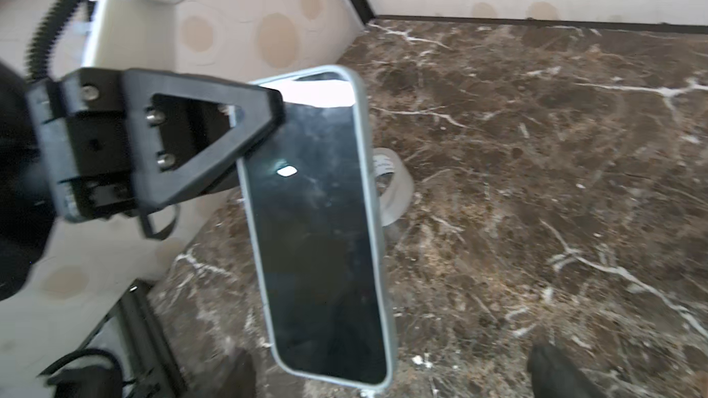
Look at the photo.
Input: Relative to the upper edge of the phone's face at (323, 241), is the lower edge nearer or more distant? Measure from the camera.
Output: More distant
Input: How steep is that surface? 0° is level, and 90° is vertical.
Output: 44°
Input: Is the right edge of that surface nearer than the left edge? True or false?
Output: True
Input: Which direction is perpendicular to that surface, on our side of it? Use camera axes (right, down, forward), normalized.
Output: x=-0.48, y=0.24, z=-0.85
